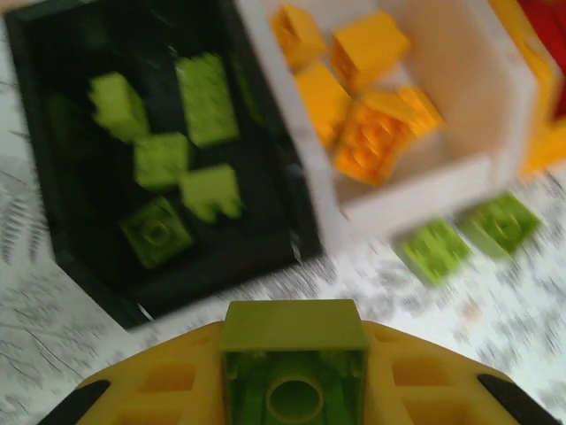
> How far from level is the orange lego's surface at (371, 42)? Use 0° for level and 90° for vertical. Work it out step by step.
Normal (right, down, forward): [-0.02, -0.20, -0.98]
Up: [-0.03, -0.18, -0.98]
Result: 1 degree
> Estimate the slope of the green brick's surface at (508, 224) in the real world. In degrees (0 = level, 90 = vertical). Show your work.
Normal (right, down, forward): [-0.09, -0.16, -0.98]
Up: [-0.03, -0.18, -0.98]
Result: 4 degrees
